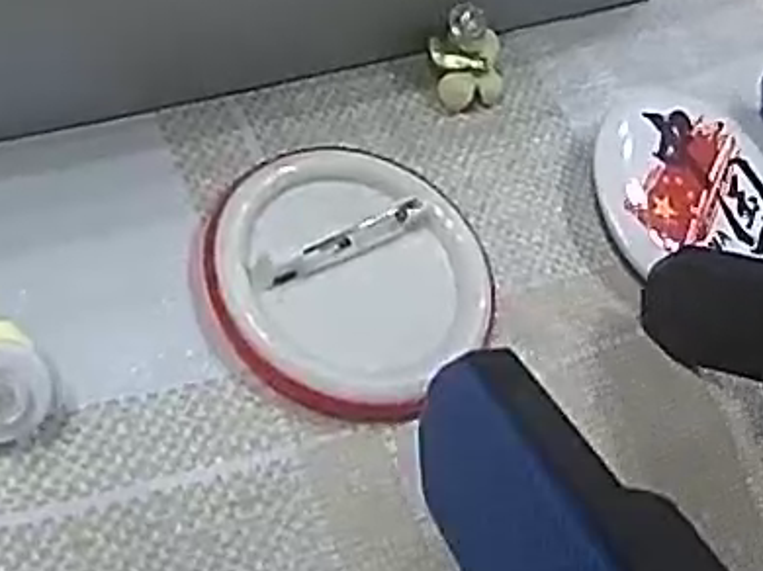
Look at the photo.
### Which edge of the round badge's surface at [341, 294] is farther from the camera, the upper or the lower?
The upper edge

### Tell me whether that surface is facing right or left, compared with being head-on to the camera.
Right

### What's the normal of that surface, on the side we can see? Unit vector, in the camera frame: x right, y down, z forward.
(0.38, -0.54, -0.75)

